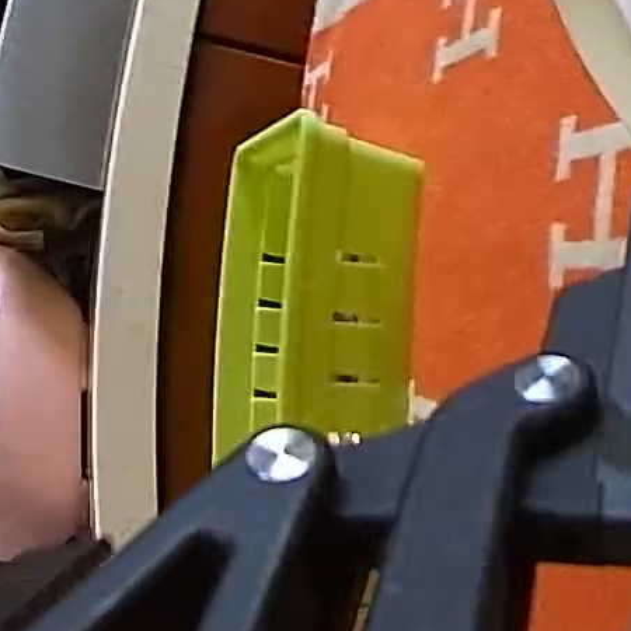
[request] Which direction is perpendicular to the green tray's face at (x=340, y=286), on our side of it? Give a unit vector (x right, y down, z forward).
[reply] x=0.42, y=0.07, z=-0.91
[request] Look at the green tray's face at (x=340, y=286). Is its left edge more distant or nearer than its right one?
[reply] nearer
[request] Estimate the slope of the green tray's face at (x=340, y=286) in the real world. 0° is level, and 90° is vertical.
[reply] 82°
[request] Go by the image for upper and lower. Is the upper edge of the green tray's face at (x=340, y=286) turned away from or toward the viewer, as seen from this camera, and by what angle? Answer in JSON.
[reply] {"direction": "toward", "degrees": 2}
